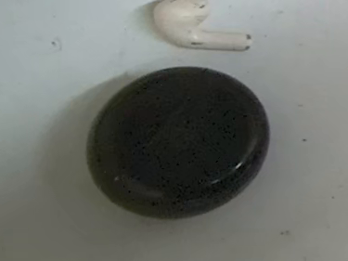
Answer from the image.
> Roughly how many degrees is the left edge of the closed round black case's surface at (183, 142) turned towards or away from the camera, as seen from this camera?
1 deg towards the camera
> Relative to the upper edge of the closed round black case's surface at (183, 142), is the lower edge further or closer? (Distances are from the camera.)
Closer
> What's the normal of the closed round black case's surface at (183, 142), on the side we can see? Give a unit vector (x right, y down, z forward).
x=0.02, y=-0.40, z=-0.92
